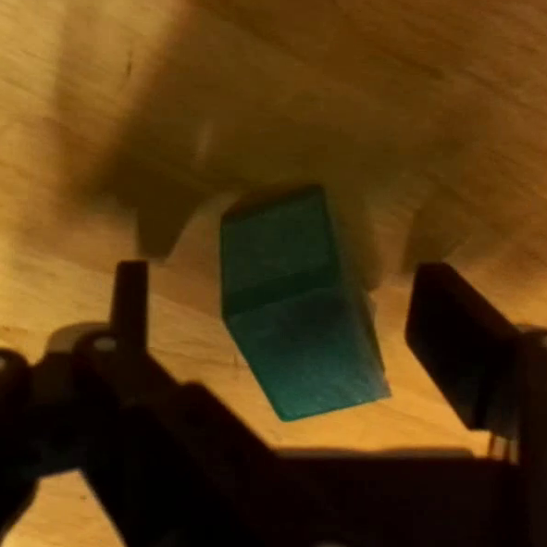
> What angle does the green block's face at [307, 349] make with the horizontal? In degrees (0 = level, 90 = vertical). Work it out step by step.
Normal (right, down, forward): [0.04, 0.54, -0.84]
Up: [0.06, 0.61, -0.79]
Result: 5°
